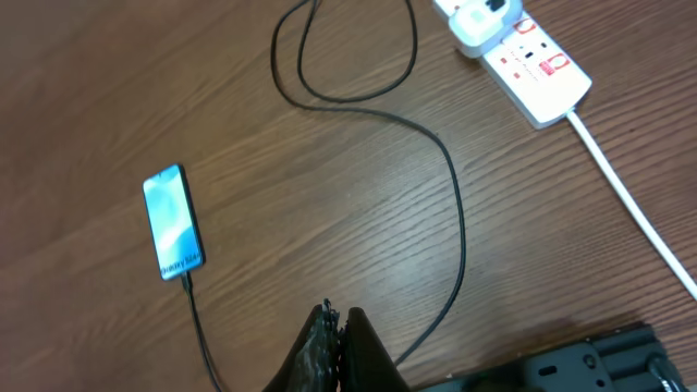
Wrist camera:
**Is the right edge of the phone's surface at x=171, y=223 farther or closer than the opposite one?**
closer

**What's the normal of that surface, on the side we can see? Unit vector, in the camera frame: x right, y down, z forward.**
(-0.32, -0.14, -0.93)

